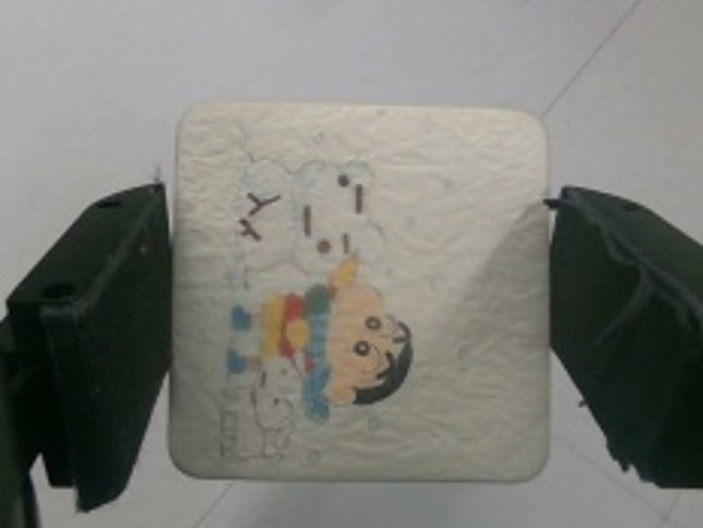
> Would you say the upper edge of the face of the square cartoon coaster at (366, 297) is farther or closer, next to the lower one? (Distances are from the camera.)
Farther.
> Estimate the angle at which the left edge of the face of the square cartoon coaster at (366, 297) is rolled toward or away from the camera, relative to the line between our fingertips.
3° toward.
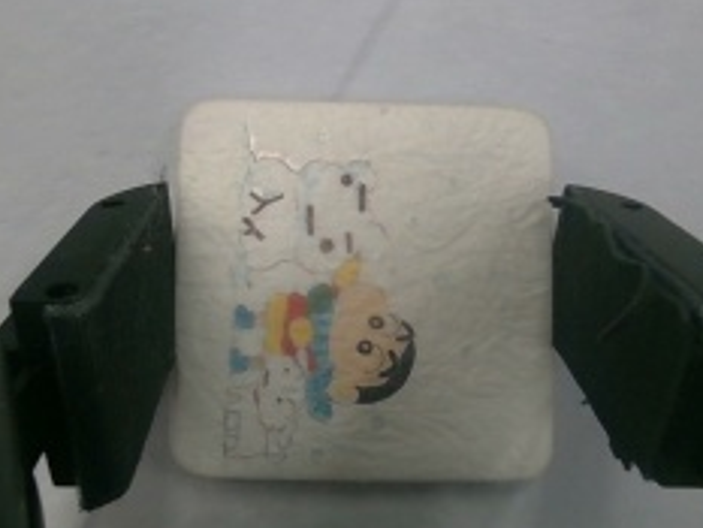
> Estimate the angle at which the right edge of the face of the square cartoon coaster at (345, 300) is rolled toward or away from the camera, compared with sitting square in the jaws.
1° away.
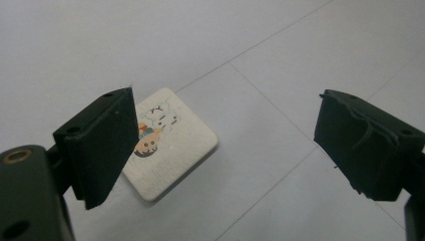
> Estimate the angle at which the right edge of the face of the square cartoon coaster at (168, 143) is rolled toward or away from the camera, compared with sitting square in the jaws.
2° away.
